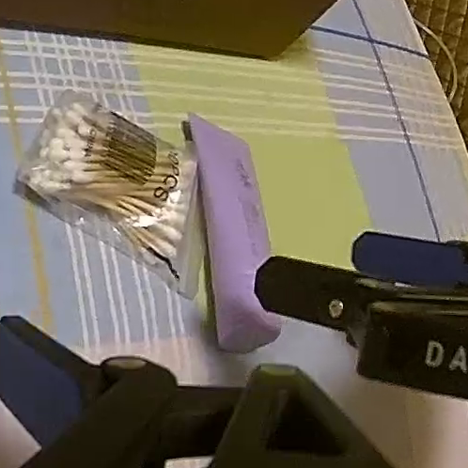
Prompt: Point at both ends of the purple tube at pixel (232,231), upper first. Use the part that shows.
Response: (213,109) and (242,353)

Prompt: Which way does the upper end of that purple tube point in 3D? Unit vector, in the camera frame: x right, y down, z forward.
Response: x=-0.12, y=-0.83, z=0.55

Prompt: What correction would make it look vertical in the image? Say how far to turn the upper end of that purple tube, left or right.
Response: turn it right by 7°

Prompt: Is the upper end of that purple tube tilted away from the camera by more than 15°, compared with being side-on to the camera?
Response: yes

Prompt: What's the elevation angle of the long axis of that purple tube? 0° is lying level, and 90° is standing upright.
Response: 11°

